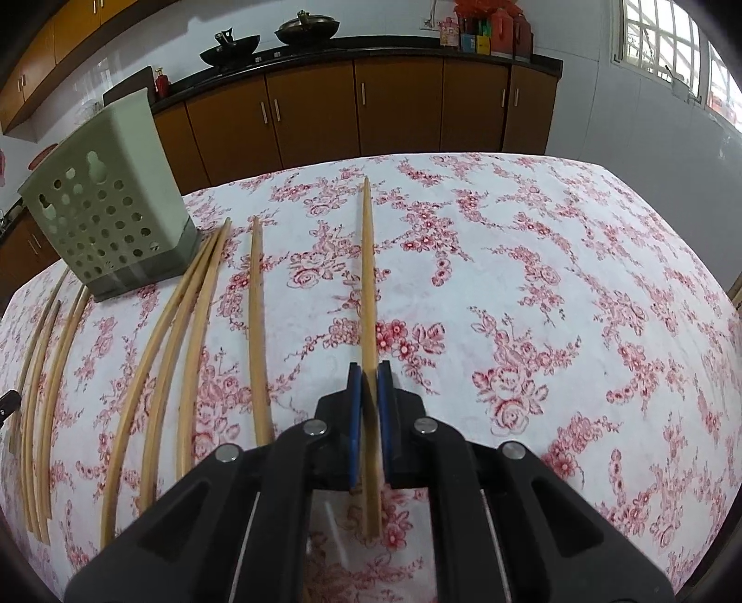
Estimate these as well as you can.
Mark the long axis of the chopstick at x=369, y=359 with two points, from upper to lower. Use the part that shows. x=366, y=177 and x=372, y=537
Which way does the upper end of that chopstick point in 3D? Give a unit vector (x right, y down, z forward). x=-0.02, y=-0.77, z=0.63
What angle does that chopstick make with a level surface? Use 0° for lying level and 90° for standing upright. 0°.
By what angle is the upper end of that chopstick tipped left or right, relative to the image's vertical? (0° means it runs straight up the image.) Left by 1°.
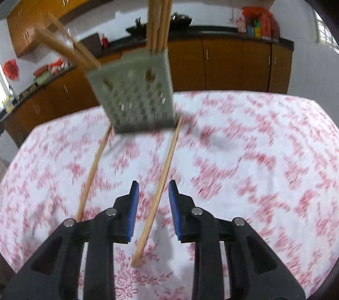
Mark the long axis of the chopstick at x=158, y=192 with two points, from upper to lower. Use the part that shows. x=180, y=116 and x=133, y=267
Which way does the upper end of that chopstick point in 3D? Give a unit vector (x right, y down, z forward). x=0.22, y=-0.74, z=0.64
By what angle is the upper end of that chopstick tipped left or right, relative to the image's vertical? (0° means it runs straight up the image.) Right by 17°.
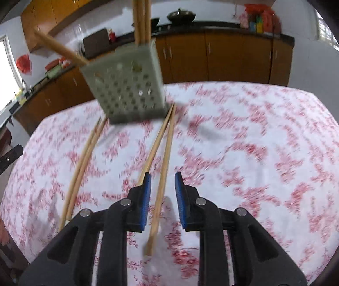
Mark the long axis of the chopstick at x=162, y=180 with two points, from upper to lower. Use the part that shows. x=175, y=104 and x=149, y=255
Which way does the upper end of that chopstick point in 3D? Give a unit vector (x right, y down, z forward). x=0.12, y=-0.76, z=0.63
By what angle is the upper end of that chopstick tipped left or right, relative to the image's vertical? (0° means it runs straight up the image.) Right by 10°.
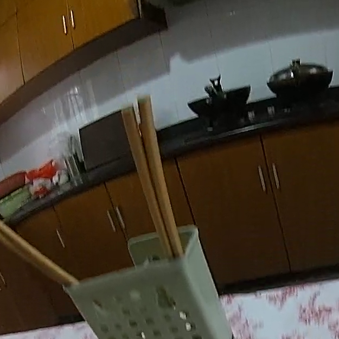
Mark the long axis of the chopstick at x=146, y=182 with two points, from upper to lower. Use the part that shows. x=128, y=106 and x=170, y=257
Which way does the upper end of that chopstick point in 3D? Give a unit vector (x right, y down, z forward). x=-0.20, y=-0.82, z=-0.54
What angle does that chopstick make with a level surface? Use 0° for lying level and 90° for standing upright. 64°.
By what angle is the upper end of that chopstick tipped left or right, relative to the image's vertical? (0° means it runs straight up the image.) Left by 15°.
